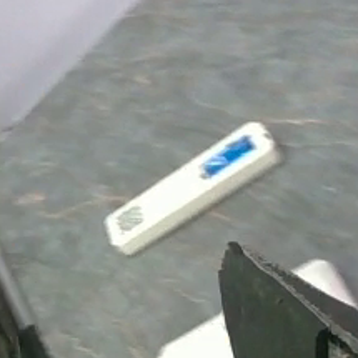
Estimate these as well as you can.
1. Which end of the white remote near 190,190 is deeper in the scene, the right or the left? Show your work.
Ends: right 271,136; left 111,243
Axis, left to right (right, down, forward): x=0.81, y=-0.56, z=-0.16
Result: The left end
